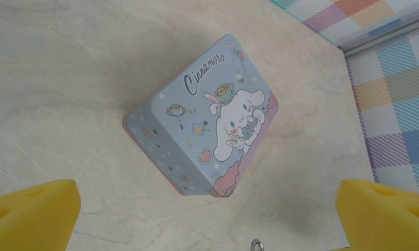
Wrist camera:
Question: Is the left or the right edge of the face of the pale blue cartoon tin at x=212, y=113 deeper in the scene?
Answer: Right

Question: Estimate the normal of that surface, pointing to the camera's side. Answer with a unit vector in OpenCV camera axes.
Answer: x=0.63, y=-0.21, z=-0.74

